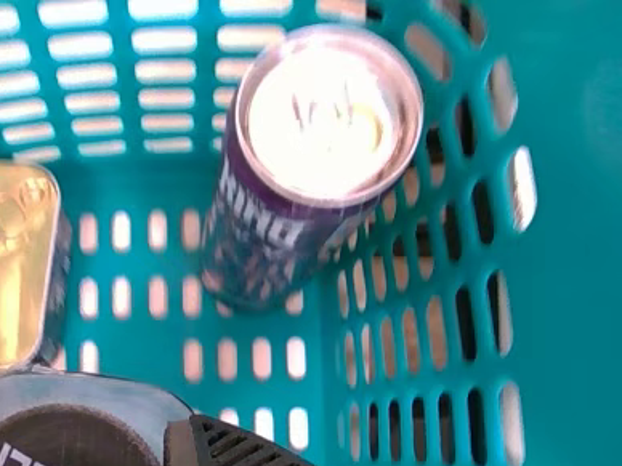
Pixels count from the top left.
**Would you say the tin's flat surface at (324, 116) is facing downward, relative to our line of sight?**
no

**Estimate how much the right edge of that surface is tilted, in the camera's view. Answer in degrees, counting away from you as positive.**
13

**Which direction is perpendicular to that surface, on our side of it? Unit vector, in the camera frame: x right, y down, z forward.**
x=0.20, y=-0.28, z=-0.94

